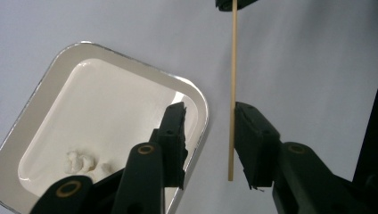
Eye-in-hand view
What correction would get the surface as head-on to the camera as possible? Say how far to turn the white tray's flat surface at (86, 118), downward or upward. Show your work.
Normal (right, down, forward): x=-0.05, y=-0.19, z=-0.98
Result: Turn it down by 9 degrees.
